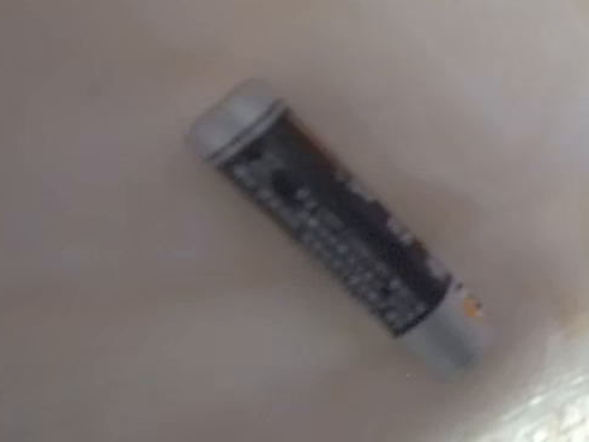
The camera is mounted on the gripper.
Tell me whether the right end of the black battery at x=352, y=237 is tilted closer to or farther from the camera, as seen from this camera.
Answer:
farther from the camera
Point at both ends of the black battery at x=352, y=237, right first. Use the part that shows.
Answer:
x=477, y=359 and x=215, y=103
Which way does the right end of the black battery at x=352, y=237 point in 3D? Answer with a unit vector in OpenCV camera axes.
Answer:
x=0.68, y=0.70, z=0.19
